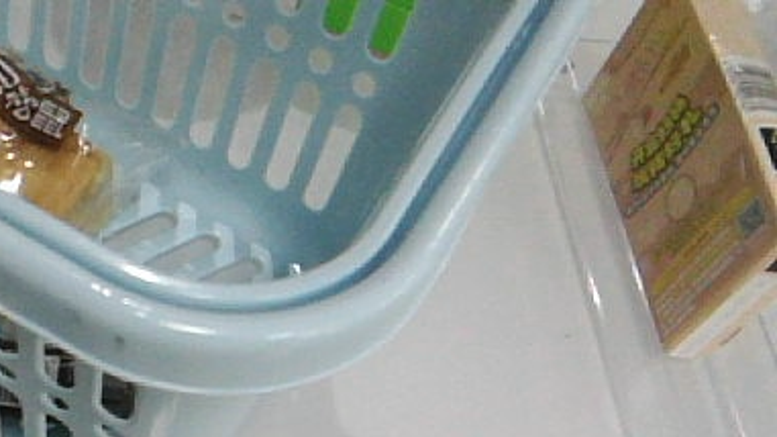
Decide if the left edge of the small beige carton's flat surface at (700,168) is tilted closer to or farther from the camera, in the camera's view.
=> Farther
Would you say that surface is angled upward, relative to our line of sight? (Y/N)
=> Y
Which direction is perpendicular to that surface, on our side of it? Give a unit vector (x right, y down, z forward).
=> x=-0.93, y=-0.09, z=-0.36
